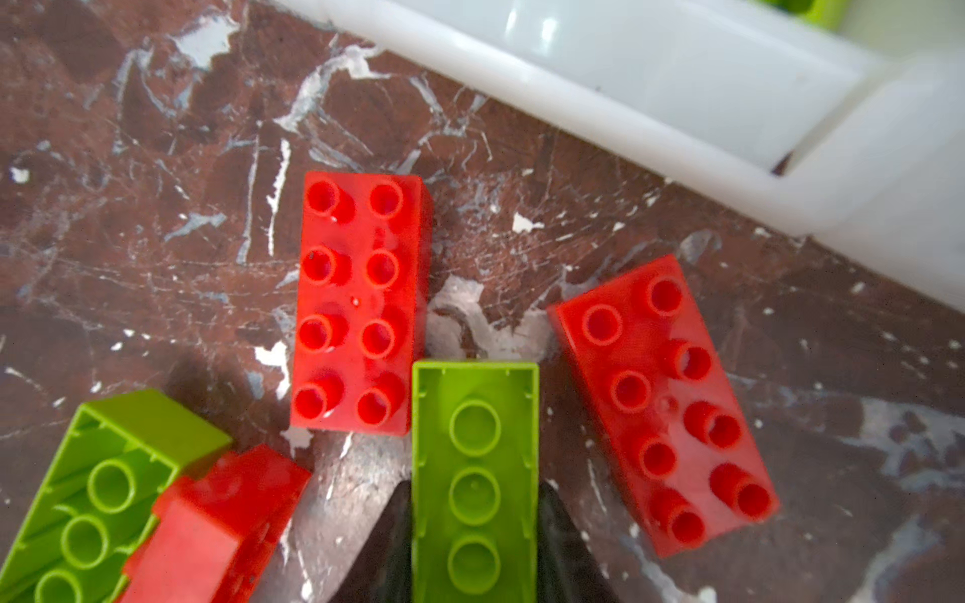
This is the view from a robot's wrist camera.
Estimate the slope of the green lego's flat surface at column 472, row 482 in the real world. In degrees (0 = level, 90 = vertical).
3 degrees
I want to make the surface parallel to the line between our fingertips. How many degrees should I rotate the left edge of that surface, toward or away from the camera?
turn it toward the camera by 3 degrees
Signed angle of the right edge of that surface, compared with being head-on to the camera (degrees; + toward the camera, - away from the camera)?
3
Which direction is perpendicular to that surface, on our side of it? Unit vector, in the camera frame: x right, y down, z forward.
[-0.01, -0.07, -1.00]
